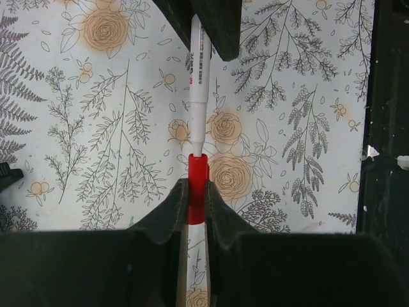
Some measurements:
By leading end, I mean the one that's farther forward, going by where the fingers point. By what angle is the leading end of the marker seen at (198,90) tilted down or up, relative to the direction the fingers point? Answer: up by 55 deg
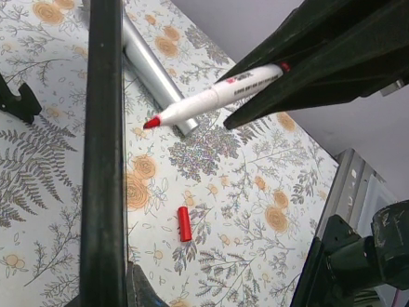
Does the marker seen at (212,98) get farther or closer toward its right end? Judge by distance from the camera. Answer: farther
